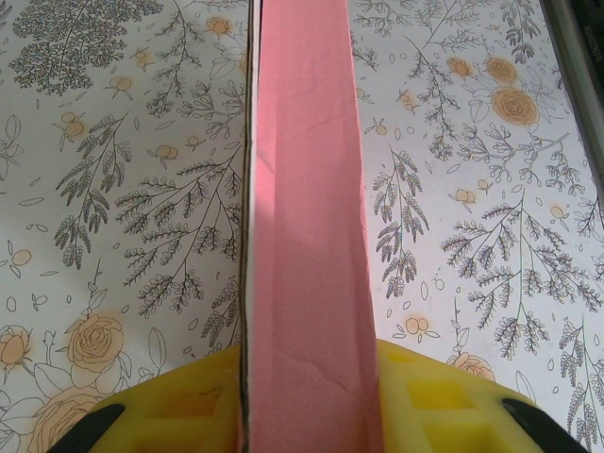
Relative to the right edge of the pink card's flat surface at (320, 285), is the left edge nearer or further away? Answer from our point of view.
nearer

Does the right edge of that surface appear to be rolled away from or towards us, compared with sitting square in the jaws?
away

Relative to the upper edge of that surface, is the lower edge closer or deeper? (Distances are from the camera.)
closer

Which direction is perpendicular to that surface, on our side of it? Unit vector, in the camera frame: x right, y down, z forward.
[0.15, -0.37, -0.92]

